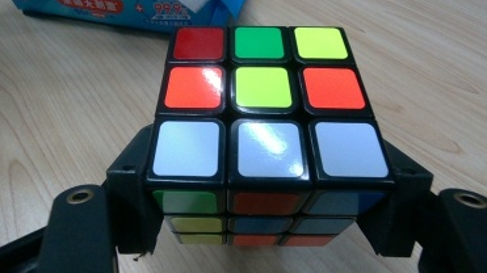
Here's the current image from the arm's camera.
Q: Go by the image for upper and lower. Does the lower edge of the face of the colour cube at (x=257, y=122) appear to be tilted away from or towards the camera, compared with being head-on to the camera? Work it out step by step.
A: Normal (right, down, forward): (0.06, -0.53, -0.85)
Result: Towards the camera.
